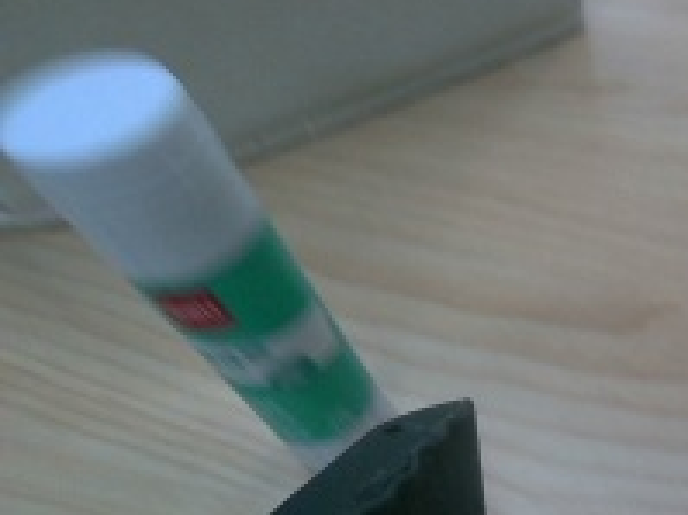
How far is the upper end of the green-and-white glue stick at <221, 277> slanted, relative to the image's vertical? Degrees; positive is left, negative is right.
38

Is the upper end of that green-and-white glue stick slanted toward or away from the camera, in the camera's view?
Toward.

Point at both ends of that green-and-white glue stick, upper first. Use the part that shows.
<50, 64> and <352, 445>

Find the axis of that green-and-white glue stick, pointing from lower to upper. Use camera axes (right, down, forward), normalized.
x=-0.36, y=-0.72, z=-0.60

